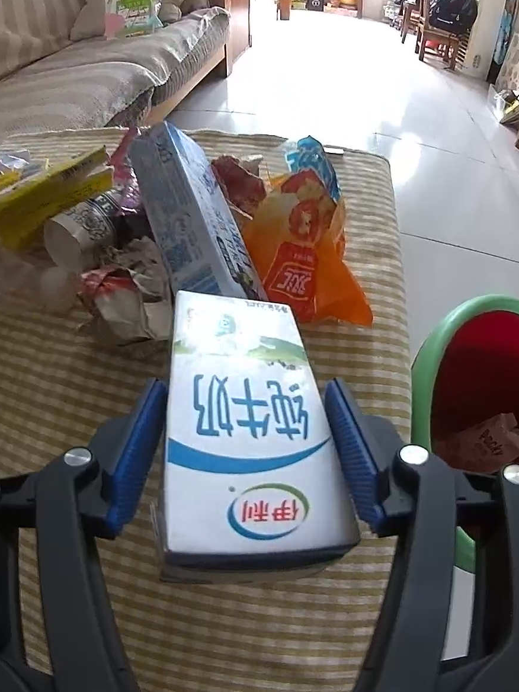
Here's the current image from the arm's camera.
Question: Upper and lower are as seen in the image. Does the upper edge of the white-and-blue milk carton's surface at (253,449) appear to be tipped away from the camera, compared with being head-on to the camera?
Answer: Yes.

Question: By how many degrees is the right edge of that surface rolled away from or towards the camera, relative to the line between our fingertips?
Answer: 12° away.

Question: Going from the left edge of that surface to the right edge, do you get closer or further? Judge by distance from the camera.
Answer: Further.

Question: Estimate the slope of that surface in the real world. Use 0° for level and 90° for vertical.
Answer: 23°.

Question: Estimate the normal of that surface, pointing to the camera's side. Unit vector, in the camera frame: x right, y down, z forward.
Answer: x=0.23, y=-0.73, z=-0.64

